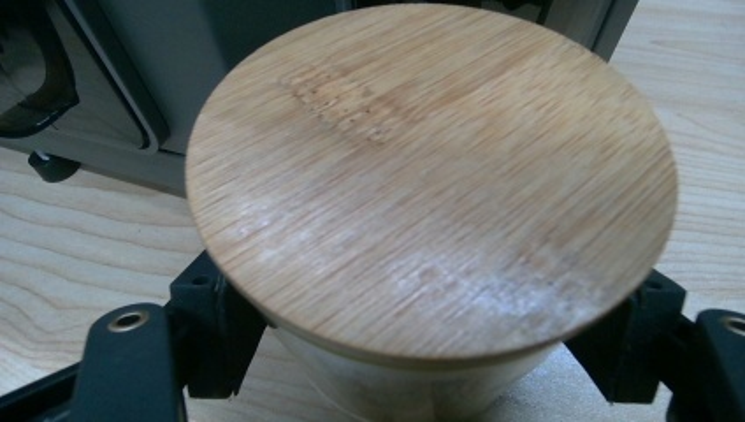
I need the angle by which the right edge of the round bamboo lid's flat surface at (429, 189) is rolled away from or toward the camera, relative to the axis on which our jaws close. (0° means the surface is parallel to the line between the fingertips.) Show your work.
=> Normal (right, down, forward): x=-0.03, y=-0.52, z=-0.85
Line between the fingertips: x=1.00, y=0.01, z=0.01
Result: Toward the camera by 2 degrees.
